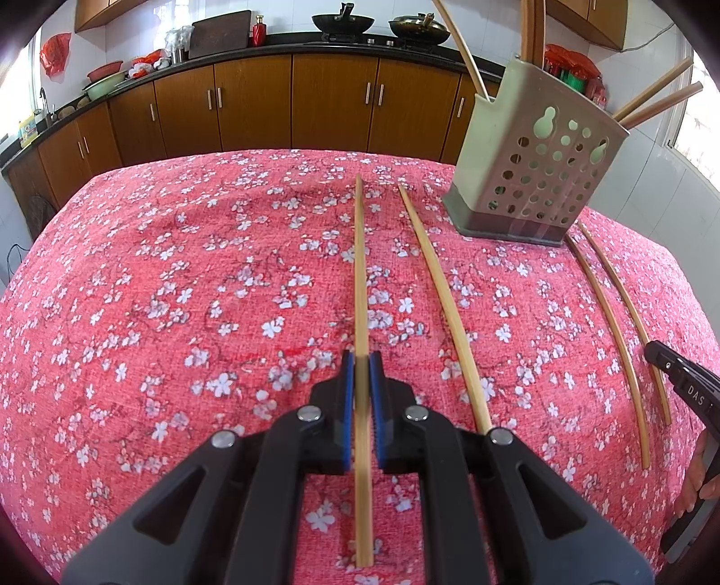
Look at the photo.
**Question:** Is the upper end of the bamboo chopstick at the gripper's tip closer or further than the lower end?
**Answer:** further

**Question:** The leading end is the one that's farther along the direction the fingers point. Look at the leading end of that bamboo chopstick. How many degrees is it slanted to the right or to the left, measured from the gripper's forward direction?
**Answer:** 0 degrees

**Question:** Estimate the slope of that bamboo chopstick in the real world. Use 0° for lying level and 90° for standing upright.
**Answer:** 0 degrees

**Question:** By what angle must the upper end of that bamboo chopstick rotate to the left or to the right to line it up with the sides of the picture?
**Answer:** turn it 1 degree to the right

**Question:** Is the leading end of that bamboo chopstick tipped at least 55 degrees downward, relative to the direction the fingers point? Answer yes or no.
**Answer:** no

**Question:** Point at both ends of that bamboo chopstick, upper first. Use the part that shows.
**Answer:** (358, 174) and (364, 567)

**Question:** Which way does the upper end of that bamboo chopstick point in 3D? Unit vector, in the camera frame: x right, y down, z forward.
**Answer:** (-0.01, -0.79, 0.62)

